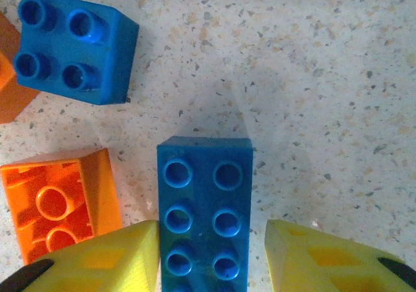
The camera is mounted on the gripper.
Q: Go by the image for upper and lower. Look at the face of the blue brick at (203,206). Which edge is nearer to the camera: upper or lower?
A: upper
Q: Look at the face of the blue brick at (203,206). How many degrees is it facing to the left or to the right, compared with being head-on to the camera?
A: left by 5°
